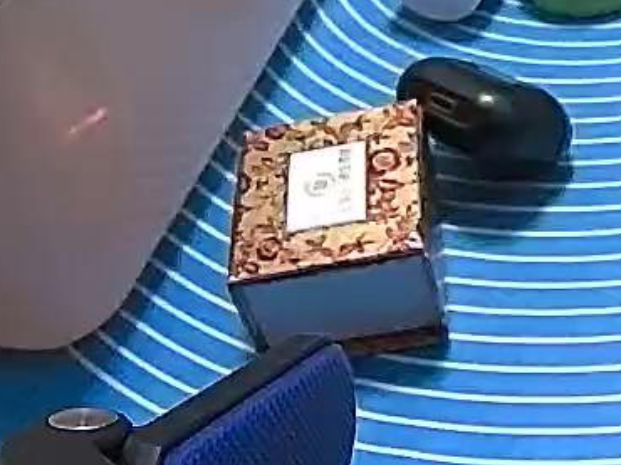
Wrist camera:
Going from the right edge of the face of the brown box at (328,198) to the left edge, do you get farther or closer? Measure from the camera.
farther
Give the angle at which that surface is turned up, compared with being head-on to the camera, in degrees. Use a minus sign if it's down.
47
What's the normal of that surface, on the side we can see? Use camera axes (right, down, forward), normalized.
[-0.28, -0.68, -0.67]
